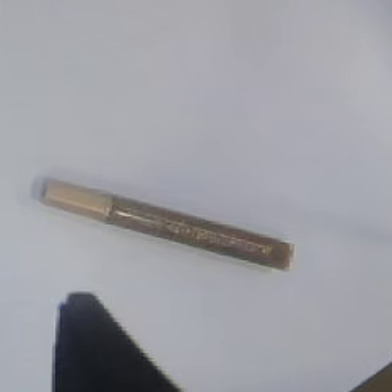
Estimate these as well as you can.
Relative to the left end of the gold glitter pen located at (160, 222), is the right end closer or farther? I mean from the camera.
farther
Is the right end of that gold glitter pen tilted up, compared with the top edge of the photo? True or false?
false
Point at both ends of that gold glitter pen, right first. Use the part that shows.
(291, 258) and (41, 190)
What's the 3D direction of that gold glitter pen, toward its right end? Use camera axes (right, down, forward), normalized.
(0.89, 0.24, 0.39)
